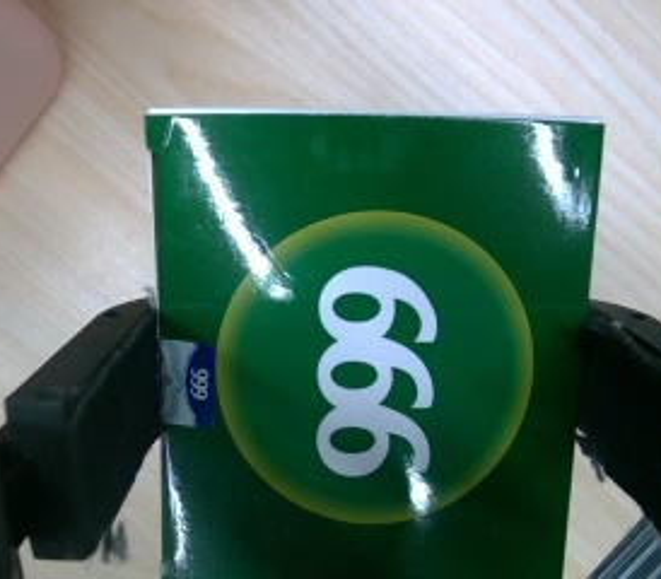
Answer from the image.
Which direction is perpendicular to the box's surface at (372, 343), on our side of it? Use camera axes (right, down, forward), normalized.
[0.01, 0.12, -0.99]

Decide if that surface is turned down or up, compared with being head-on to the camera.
Down.

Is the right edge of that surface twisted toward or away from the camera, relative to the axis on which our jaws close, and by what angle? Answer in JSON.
{"direction": "toward", "degrees": 1}

